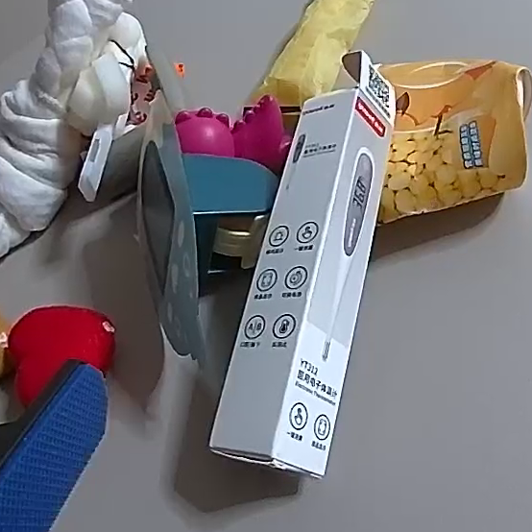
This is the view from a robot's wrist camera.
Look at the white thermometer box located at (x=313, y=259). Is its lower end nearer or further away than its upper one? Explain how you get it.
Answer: Ends: lower (x=265, y=465); upper (x=362, y=53)
Axis, upper to lower (right, down, forward): (-0.24, 0.88, -0.40)
Result: nearer
